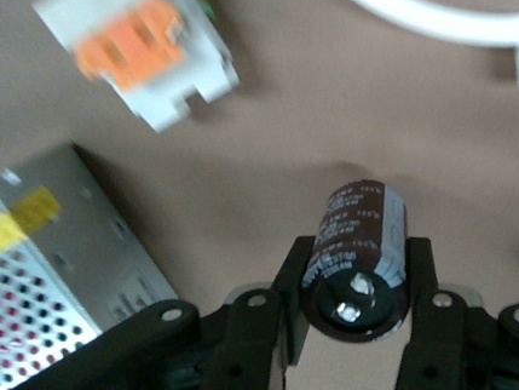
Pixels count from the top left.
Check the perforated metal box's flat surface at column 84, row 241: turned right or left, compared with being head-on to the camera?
right
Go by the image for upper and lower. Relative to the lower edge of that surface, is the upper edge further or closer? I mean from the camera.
further
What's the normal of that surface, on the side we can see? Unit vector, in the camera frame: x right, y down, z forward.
[0.82, -0.38, -0.42]
